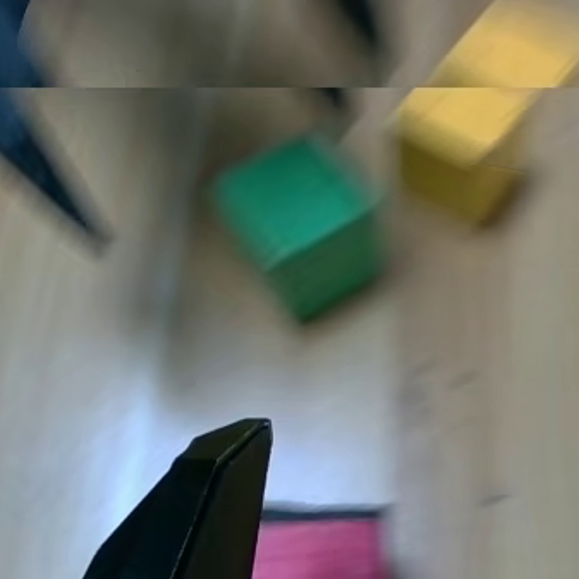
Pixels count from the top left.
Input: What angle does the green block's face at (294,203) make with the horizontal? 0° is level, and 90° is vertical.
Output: 1 deg.
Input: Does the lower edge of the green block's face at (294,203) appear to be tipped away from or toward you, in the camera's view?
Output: Toward me.
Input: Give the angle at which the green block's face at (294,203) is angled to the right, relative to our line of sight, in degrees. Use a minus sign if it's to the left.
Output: -11
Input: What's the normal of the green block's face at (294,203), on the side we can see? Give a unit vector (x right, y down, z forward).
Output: x=-0.16, y=-0.53, z=-0.83
